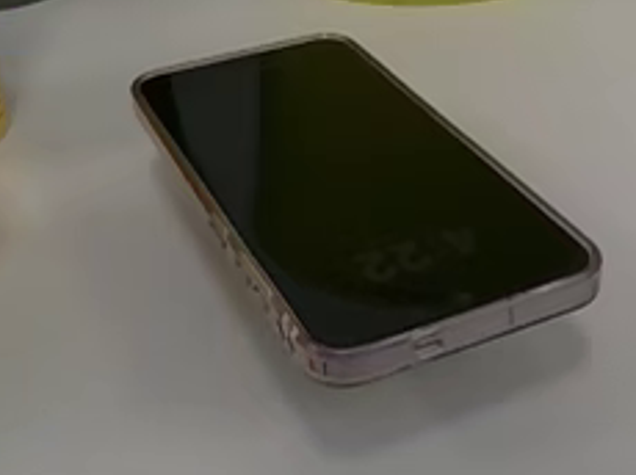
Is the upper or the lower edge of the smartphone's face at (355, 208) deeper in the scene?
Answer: The upper edge
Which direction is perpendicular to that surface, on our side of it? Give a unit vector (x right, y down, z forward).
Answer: (-0.08, -0.81, -0.58)
